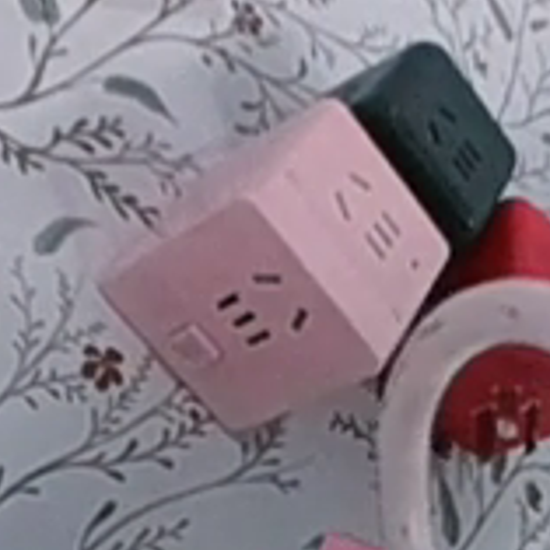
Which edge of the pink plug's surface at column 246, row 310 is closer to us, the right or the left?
the right edge

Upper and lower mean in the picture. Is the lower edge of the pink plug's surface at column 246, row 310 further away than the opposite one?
yes

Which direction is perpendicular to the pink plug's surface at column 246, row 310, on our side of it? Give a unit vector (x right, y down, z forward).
(-0.38, 0.52, -0.76)

